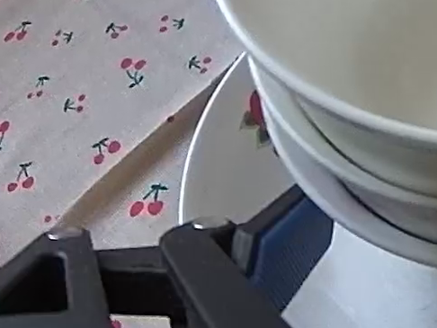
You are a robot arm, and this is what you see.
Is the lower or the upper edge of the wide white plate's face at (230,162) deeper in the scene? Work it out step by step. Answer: Normal (right, down, forward): x=0.27, y=-0.38, z=-0.89
Result: upper
